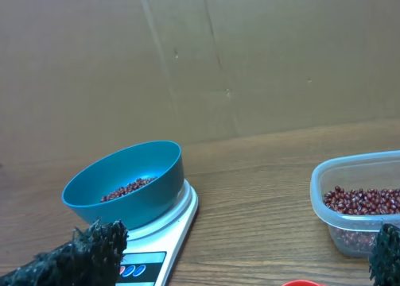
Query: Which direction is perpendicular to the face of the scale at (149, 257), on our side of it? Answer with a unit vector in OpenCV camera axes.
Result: [-0.30, -0.82, -0.48]
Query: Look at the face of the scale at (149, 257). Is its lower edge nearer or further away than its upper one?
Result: Nearer.
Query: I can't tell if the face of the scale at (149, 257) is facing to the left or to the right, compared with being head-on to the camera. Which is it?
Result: To the left.
